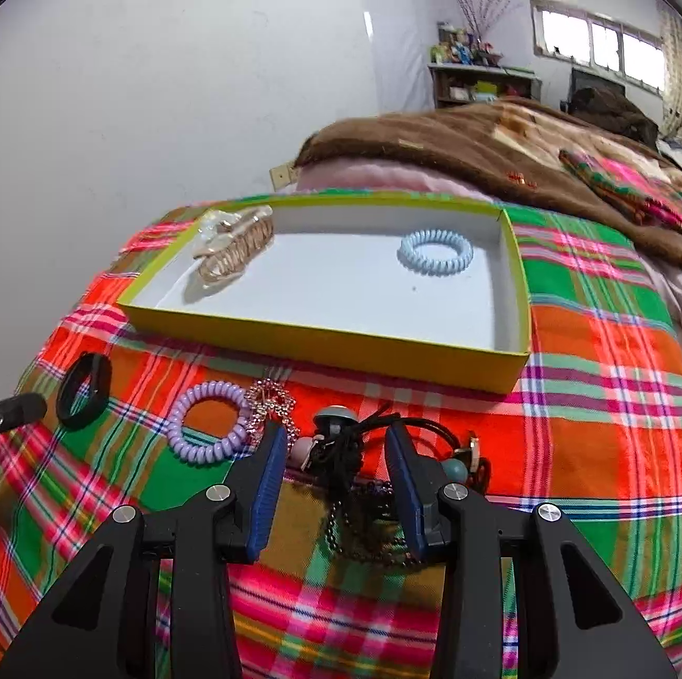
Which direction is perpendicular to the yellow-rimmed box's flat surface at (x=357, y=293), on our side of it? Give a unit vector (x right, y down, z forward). x=-0.15, y=-0.65, z=-0.74
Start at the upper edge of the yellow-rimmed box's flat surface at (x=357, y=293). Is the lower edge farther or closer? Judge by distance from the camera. closer
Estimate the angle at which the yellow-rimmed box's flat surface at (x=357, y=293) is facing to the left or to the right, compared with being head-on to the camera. to the left by 10 degrees
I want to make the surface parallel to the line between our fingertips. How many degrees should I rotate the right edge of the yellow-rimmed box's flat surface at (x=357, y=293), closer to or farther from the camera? turn it farther from the camera by 10 degrees
